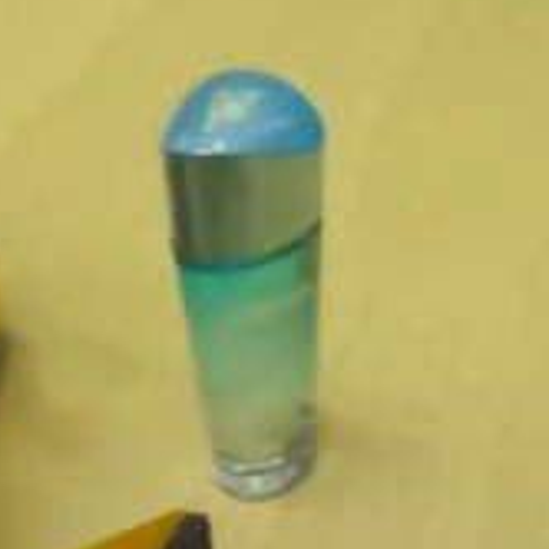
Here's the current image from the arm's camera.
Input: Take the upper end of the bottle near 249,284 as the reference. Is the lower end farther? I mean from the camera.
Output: Yes.
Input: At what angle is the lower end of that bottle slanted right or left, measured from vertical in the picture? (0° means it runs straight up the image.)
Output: Right by 4 degrees.
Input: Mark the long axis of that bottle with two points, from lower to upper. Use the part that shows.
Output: 267,497 and 239,70
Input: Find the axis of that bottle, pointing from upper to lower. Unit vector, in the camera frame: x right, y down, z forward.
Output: x=0.02, y=0.75, z=0.66
